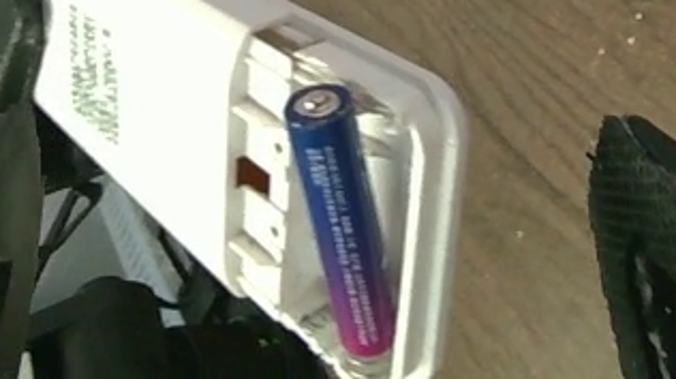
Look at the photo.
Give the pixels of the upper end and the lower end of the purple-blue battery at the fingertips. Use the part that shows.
313,85 and 374,358
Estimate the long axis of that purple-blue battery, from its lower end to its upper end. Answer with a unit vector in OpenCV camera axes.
x=-0.19, y=-0.81, z=-0.55
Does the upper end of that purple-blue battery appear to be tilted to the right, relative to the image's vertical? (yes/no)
no
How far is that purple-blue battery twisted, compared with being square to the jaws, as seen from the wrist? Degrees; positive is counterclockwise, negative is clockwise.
12
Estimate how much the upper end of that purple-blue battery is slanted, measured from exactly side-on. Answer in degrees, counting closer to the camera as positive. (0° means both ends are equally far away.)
36
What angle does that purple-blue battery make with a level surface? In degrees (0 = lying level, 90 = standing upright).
33°
